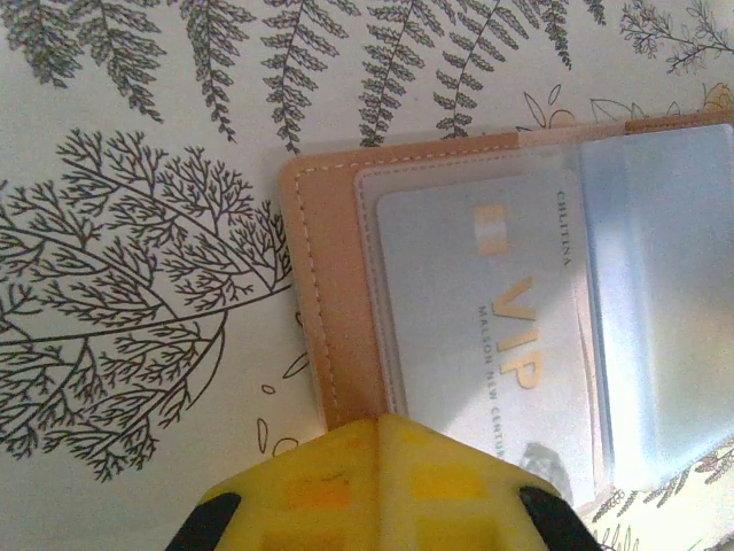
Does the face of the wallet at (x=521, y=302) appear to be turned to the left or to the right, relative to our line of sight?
right

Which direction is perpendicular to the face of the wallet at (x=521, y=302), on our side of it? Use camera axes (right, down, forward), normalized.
[0.36, 0.05, -0.93]

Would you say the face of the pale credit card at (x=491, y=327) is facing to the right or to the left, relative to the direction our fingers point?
right

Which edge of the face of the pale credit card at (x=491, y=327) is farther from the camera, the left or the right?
right

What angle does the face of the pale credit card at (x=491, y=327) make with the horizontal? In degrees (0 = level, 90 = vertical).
2°

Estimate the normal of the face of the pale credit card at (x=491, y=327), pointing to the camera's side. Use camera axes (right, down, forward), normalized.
[0.37, 0.05, -0.93]

